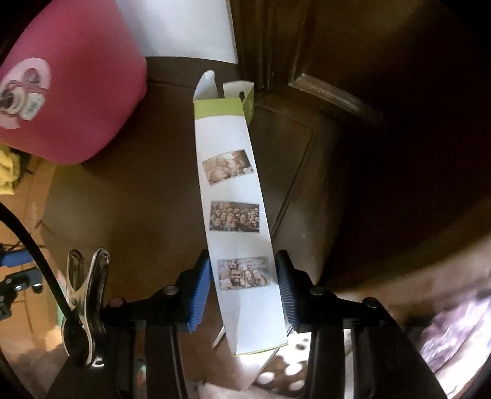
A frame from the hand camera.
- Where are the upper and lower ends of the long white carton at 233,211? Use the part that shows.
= 215,69 and 256,352
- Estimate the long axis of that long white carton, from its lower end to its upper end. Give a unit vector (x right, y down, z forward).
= (-0.16, -0.95, 0.29)
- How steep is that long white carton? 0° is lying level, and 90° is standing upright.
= 7 deg
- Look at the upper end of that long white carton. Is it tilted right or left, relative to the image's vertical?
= left
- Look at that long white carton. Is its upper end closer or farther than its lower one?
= farther
